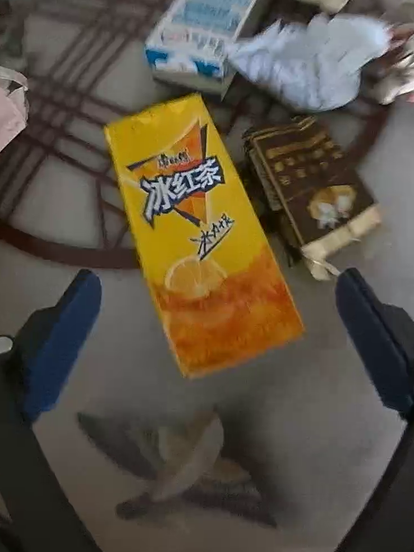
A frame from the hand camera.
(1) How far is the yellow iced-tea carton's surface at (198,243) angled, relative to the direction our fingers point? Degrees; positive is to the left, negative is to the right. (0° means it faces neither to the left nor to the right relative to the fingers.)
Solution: 3
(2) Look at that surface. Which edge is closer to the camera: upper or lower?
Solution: lower
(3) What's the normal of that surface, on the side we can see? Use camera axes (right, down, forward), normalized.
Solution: (-0.06, -0.13, -0.99)
